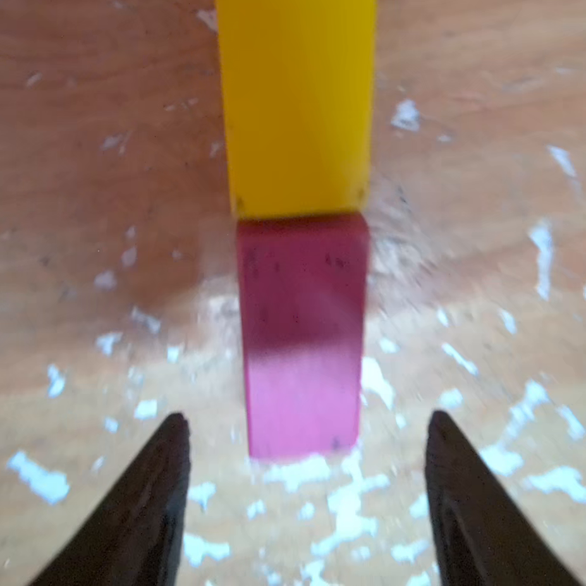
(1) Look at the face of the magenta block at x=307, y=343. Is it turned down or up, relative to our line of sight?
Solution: down
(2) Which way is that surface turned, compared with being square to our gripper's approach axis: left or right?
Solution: right
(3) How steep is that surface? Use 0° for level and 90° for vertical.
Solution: 0 degrees
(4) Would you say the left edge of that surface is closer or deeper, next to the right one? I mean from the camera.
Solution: closer
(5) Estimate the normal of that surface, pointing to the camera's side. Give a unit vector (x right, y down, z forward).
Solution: (0.11, 0.55, -0.83)
